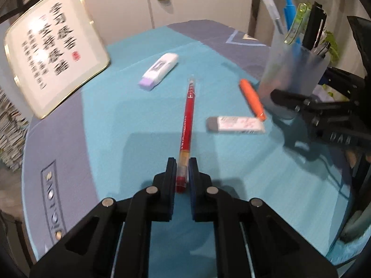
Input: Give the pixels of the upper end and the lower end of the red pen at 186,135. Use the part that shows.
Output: 192,78 and 180,192
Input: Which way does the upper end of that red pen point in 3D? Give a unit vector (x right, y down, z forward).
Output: [0.10, -0.86, 0.50]
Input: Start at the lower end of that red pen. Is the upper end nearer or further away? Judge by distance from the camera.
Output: further away
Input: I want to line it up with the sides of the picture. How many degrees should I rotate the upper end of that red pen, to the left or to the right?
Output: turn it left by 6 degrees
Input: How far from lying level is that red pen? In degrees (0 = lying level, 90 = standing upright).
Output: 2 degrees
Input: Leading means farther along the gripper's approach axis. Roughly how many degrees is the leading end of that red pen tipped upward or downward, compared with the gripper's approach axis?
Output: up by 40 degrees
